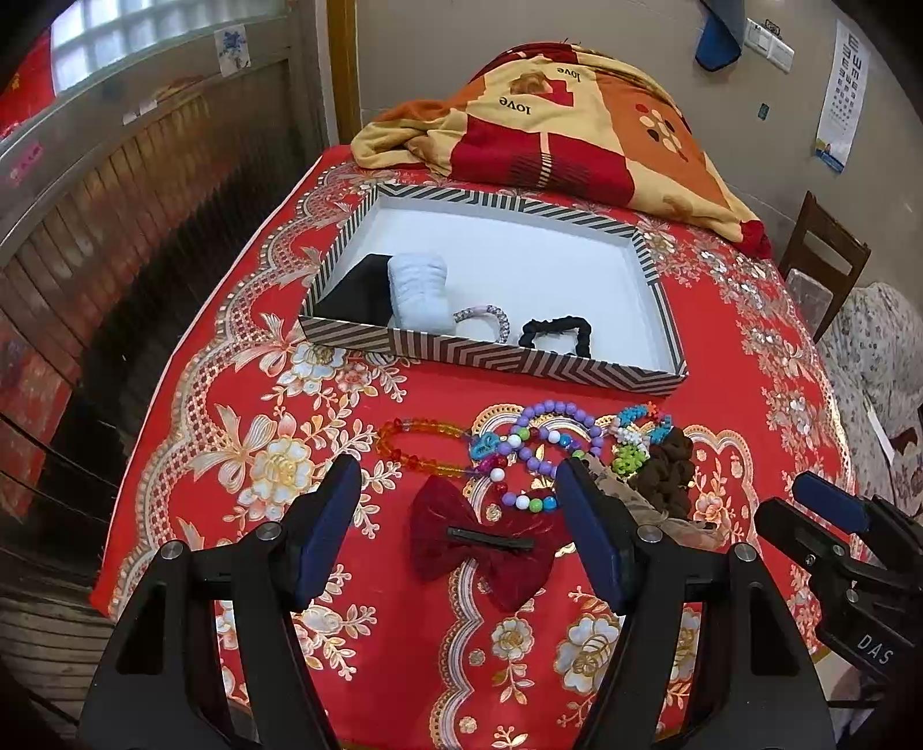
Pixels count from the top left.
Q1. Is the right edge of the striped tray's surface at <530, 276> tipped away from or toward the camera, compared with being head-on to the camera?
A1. away from the camera

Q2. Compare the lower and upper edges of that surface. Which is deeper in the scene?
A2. the upper edge

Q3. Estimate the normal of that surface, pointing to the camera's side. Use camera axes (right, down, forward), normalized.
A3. (0.08, -0.53, -0.85)

